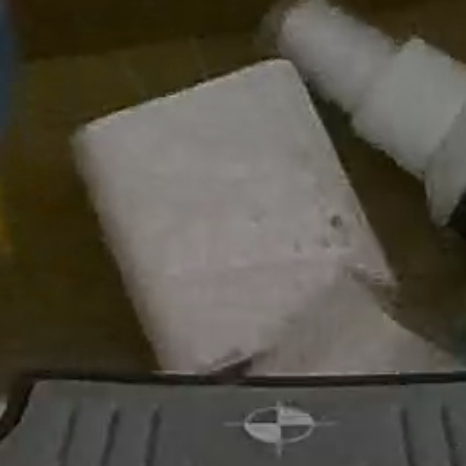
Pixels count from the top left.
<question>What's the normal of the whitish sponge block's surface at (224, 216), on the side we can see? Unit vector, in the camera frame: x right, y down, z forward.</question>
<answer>(0.10, -0.28, -0.96)</answer>
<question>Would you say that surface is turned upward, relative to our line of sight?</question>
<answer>Yes</answer>
